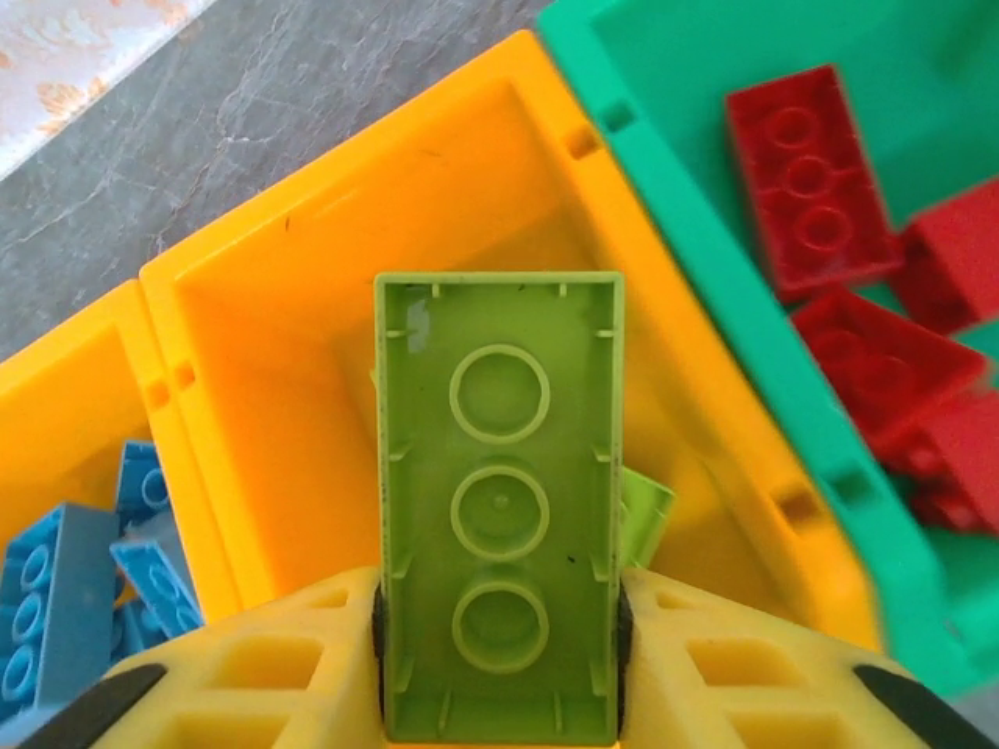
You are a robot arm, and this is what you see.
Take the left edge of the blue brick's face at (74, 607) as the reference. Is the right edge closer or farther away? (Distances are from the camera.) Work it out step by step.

Normal (right, down, forward): [0.75, -0.54, -0.40]
Result: Farther away

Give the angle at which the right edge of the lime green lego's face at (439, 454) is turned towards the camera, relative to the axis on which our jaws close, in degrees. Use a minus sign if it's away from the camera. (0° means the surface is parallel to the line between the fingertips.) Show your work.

Normal (right, down, forward): [-0.03, 0.03, -1.00]
Line between the fingertips: [1.00, 0.00, -0.01]
Result: 1

